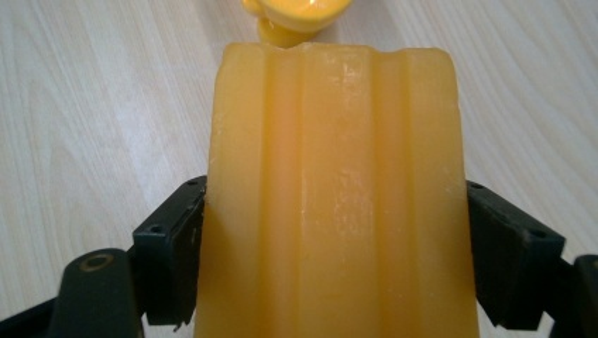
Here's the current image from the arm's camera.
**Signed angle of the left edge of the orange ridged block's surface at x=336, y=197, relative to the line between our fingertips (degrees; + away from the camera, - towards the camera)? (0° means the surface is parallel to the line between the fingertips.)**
0

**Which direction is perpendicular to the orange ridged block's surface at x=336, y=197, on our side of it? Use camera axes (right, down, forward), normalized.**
(0.00, -0.18, -0.98)

